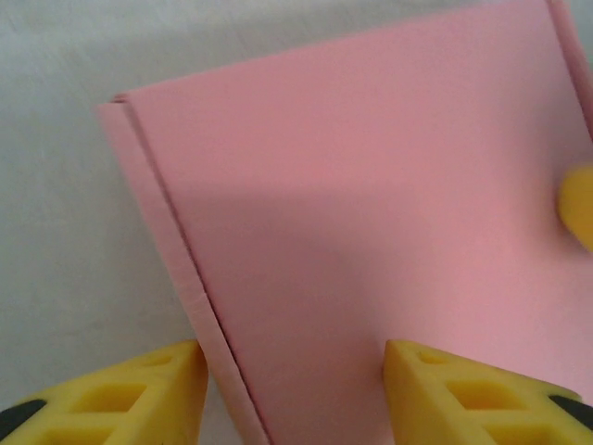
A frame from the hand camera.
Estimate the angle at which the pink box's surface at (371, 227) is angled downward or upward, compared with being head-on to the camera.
Upward by 4 deg.
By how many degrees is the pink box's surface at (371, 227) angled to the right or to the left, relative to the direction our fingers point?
To the right by 22 deg.
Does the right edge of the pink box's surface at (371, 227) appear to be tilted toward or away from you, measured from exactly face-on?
Away from me.
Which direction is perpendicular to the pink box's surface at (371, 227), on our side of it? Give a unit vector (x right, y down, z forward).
[0.35, -0.07, -0.94]
